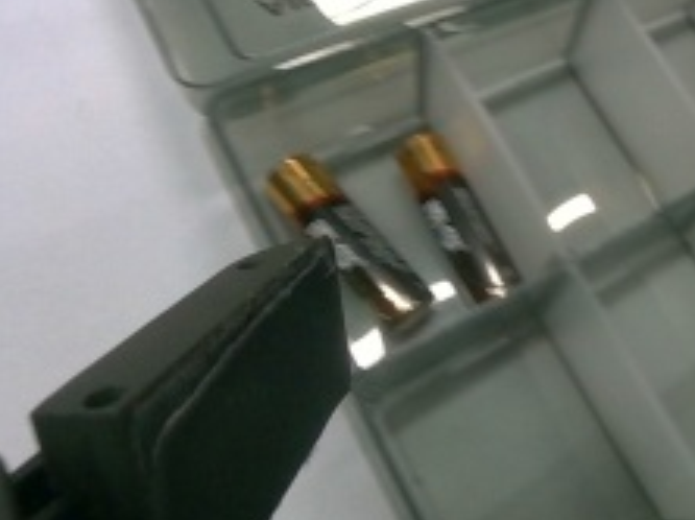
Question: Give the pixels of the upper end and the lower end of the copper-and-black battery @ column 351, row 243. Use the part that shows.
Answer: column 279, row 164 and column 419, row 319

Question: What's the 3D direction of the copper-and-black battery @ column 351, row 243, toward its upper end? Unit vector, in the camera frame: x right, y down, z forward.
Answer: x=-0.64, y=-0.75, z=0.14

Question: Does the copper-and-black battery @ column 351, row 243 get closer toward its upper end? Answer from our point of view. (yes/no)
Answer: no

